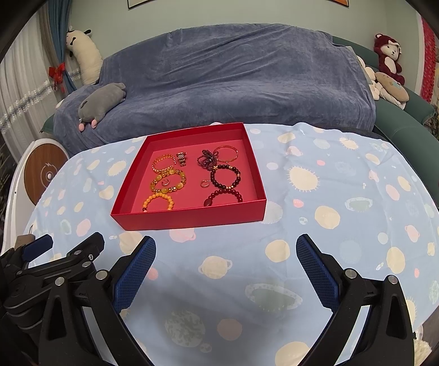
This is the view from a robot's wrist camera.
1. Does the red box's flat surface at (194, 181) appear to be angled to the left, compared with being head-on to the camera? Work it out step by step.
Normal (right, down, forward): x=-0.11, y=-0.70, z=-0.71
Result: Yes
